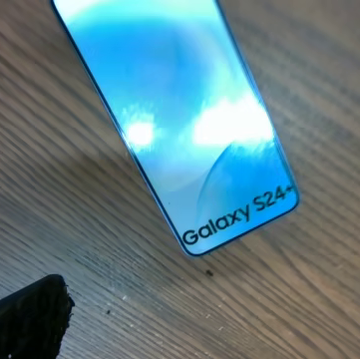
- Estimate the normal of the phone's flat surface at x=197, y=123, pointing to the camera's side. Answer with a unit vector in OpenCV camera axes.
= (0.00, 0.21, -0.98)
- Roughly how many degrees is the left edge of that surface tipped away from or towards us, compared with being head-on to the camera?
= 3 degrees towards
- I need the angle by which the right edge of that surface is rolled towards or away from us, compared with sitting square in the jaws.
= 8 degrees away
